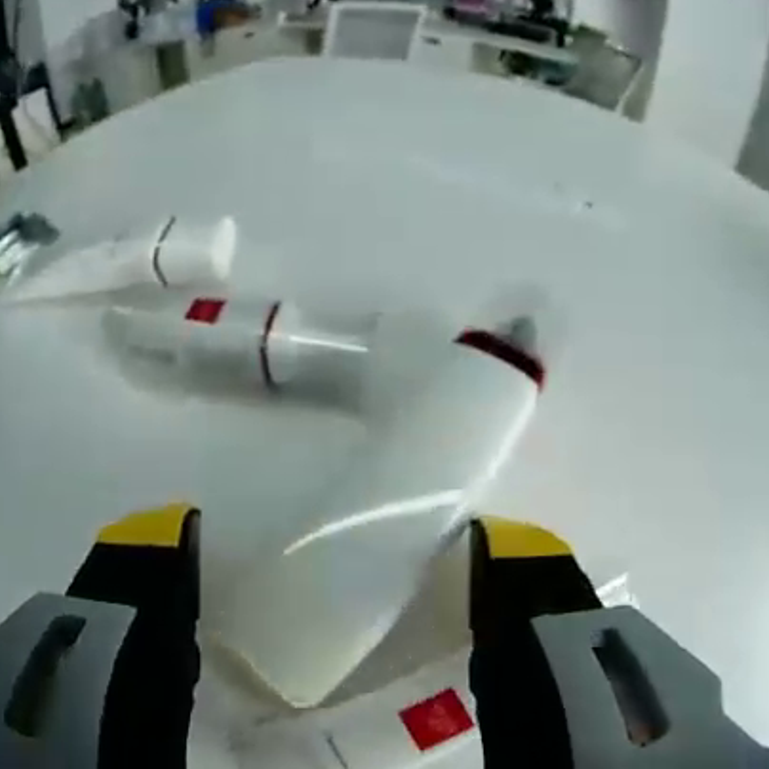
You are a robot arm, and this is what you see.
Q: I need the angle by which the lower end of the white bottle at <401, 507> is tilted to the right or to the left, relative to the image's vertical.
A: left by 36 degrees
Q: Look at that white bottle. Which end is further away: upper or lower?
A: upper
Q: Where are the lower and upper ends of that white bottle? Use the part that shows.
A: <255, 678> and <520, 315>
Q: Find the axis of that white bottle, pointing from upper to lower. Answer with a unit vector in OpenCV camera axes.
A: [-0.55, 0.66, -0.51]
